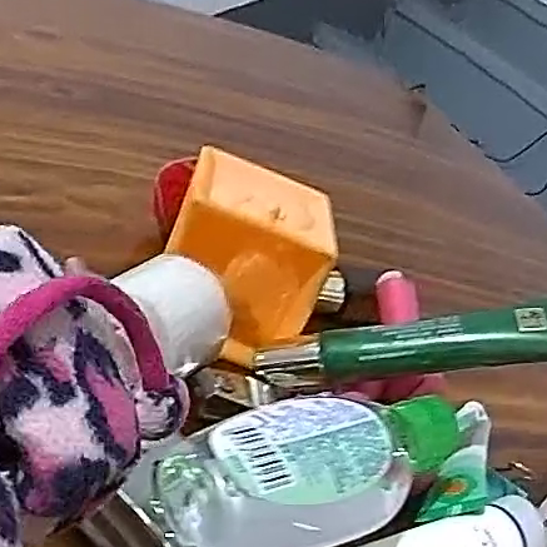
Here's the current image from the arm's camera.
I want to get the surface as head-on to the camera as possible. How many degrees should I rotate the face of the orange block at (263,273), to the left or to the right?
turn it to the left by 1 degree
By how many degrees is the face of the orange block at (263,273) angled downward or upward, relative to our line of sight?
downward by 19 degrees
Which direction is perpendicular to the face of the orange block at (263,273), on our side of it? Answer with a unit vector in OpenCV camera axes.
x=0.03, y=0.33, z=-0.94
